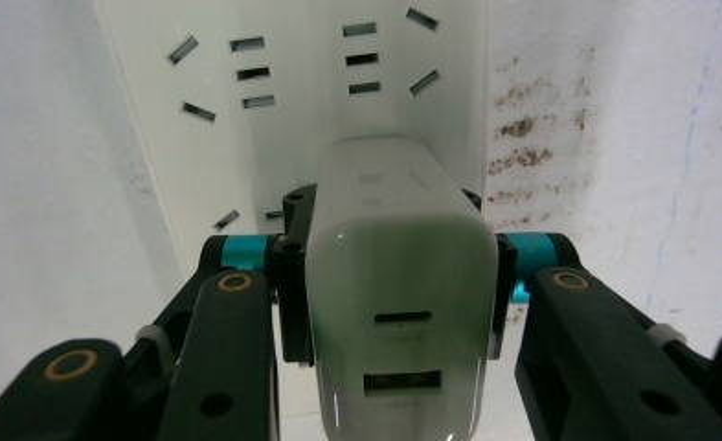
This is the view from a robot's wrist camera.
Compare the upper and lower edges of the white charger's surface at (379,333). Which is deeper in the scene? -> Lower.
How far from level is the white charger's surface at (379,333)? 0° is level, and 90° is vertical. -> 5°.
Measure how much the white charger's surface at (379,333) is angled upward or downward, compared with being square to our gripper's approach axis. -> Down by 2°.
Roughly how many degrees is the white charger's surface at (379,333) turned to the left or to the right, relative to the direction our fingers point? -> Right by 2°.
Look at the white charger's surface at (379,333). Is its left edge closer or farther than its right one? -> Closer.
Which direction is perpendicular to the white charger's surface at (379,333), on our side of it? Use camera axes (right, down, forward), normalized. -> (0.09, 0.34, -0.94)
